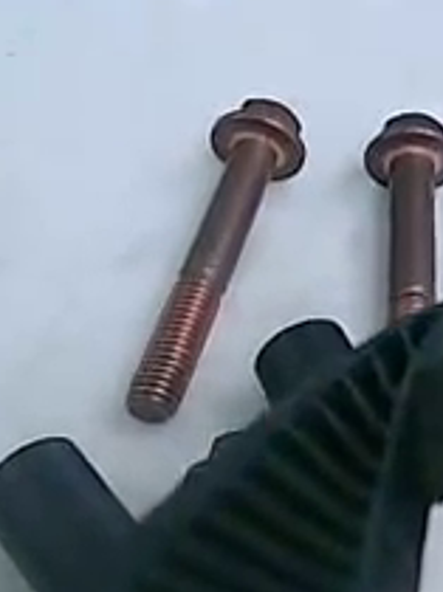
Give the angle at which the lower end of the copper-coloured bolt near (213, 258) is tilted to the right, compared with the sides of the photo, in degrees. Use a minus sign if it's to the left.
-24

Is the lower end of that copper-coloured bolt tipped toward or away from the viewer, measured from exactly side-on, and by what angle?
35 degrees toward the viewer

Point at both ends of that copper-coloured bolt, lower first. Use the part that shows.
(142, 420) and (281, 104)

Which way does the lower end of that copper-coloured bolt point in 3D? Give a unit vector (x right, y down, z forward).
(-0.30, 0.78, -0.54)

